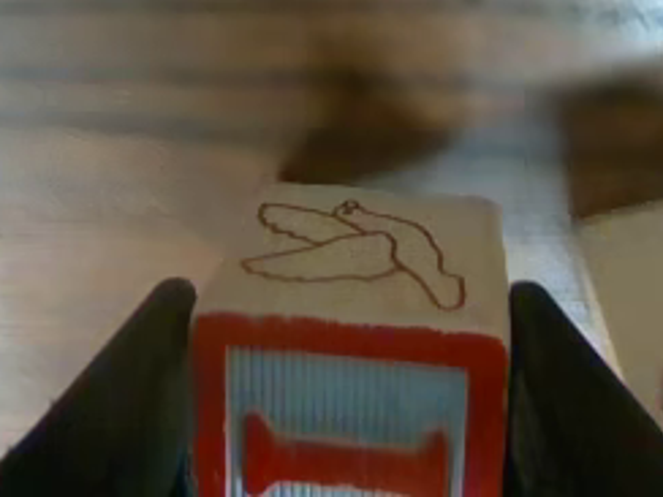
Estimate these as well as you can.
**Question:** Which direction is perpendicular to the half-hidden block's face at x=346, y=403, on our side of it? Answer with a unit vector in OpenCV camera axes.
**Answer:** (-0.07, 0.46, -0.89)

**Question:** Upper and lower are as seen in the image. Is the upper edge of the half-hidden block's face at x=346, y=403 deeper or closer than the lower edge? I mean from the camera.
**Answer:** closer

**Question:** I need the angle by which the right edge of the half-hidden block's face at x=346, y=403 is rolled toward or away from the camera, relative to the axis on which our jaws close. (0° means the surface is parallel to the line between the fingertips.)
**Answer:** toward the camera by 3°

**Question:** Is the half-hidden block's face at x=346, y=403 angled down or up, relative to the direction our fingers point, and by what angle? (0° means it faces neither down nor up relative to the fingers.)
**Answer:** up by 13°

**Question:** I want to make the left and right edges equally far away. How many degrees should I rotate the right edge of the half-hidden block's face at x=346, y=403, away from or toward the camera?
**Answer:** turn it away from the camera by 4°

